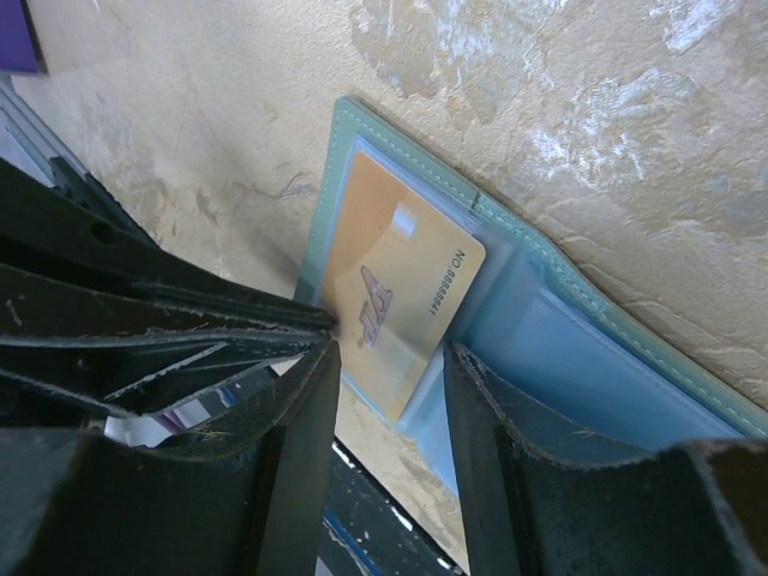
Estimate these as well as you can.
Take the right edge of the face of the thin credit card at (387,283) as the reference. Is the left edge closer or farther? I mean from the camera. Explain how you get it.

Normal (right, down, forward): (-0.70, 0.30, -0.65)
Result: farther

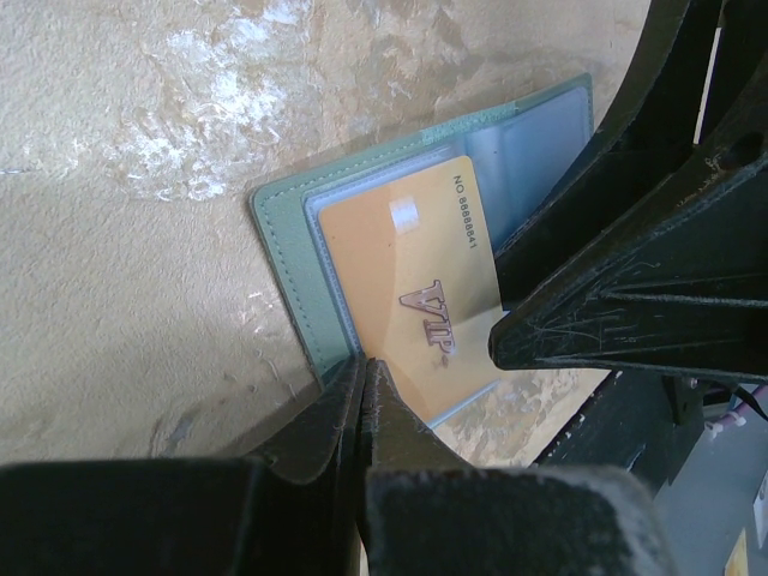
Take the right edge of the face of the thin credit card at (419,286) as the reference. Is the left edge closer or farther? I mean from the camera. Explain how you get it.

Normal (right, down, forward): (0.40, 0.22, -0.89)
Result: closer

